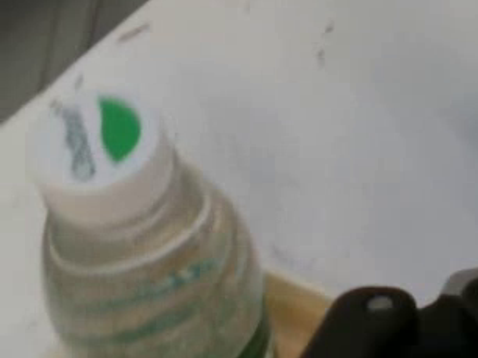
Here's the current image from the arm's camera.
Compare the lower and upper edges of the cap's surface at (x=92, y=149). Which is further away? the upper edge
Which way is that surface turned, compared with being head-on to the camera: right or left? left
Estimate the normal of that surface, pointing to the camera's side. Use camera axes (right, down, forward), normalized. (-0.17, -0.55, -0.82)
